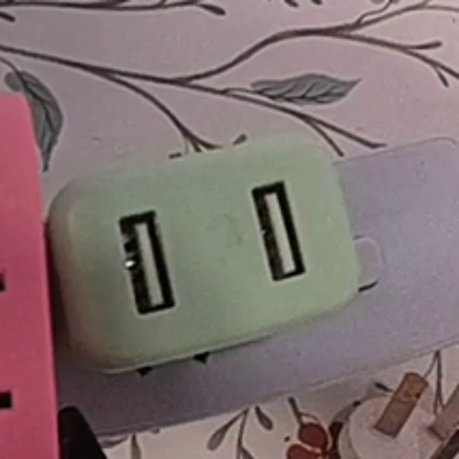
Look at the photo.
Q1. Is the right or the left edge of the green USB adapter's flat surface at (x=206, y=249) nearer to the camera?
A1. the left edge

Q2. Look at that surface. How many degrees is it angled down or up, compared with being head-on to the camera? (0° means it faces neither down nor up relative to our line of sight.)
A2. up by 6 deg

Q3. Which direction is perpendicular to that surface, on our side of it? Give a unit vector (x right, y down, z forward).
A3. (0.20, -0.13, -0.97)

